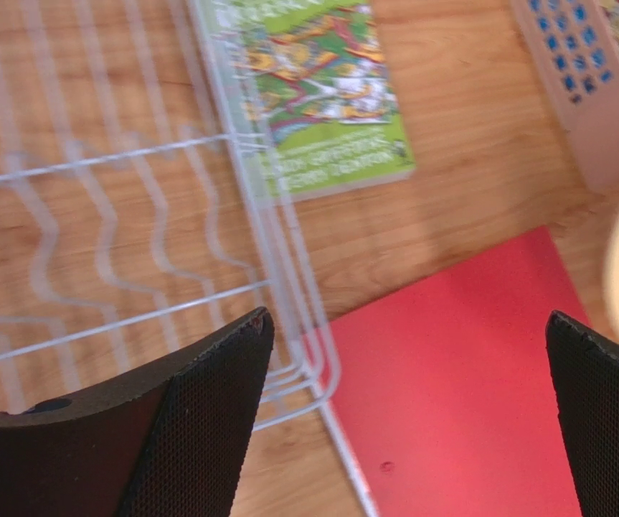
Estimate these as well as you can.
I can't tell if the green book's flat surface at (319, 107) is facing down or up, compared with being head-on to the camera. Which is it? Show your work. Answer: Normal (right, down, forward): x=0.06, y=-0.16, z=-0.99
Result: Up.
